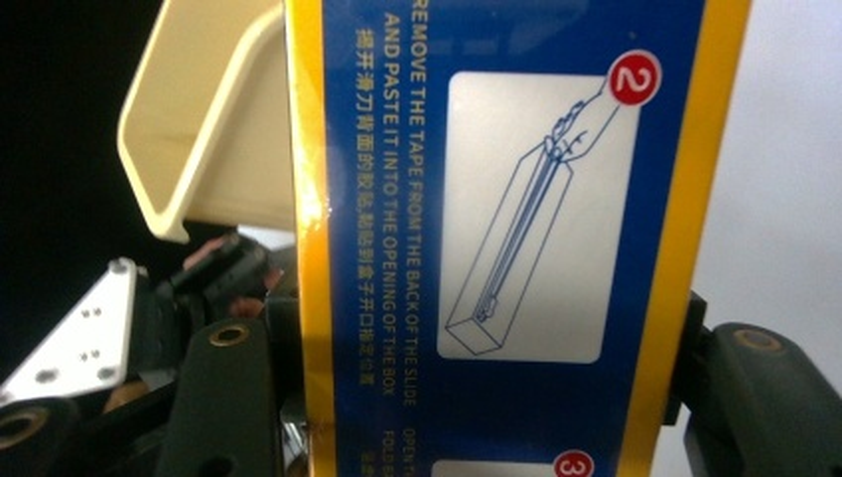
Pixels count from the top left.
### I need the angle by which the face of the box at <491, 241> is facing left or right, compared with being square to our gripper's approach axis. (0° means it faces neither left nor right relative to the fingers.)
left by 2°

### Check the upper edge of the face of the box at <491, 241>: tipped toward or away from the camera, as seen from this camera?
toward

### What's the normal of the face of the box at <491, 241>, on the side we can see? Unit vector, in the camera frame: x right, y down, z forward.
(-0.03, 0.25, -0.97)

